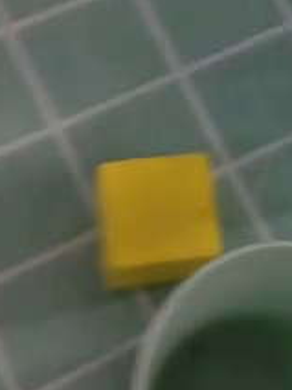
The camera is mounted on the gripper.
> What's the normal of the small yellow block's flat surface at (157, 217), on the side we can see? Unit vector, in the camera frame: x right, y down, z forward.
(0.04, -0.30, -0.95)
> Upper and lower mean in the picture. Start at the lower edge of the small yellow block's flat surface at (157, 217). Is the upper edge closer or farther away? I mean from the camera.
farther away
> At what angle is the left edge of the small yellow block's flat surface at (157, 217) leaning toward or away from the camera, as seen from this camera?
3 deg toward
